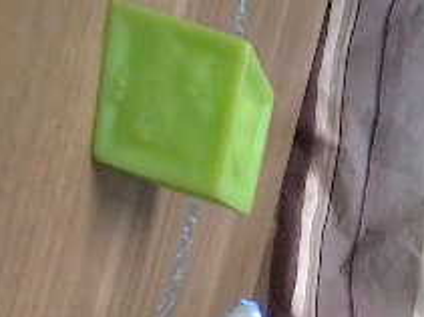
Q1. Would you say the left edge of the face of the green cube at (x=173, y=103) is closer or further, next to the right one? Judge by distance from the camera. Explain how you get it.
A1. Normal (right, down, forward): (-0.27, -0.13, -0.95)
Result: Further

